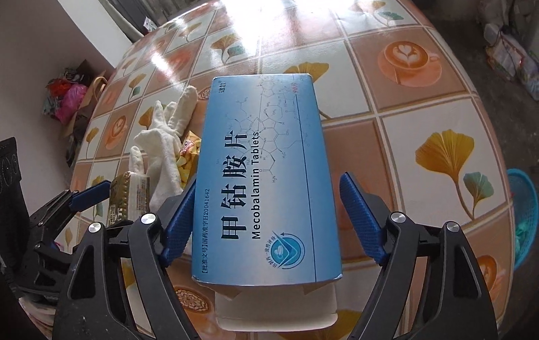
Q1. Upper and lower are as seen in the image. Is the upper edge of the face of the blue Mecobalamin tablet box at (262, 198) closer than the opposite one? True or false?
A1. False.

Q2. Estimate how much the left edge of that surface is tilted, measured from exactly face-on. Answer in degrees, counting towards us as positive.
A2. -4

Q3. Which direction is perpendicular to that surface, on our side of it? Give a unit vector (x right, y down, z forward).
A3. (-0.03, -0.40, -0.92)

